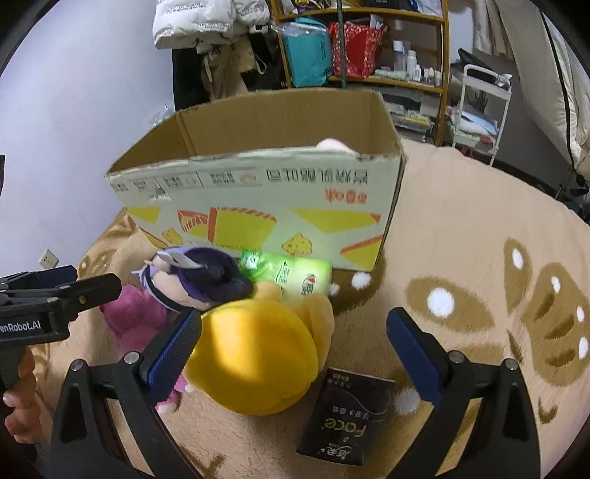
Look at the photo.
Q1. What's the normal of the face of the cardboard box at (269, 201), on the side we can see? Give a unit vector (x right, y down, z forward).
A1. (-0.18, 0.79, -0.58)

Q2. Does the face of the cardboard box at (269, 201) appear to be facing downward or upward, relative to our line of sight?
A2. downward

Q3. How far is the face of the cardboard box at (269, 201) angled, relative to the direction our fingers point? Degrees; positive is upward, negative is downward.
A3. -40

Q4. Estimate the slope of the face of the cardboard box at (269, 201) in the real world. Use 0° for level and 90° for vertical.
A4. 88 degrees

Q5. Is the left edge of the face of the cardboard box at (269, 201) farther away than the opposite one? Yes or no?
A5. yes

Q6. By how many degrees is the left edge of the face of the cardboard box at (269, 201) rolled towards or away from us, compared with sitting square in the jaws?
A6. away from us by 10 degrees

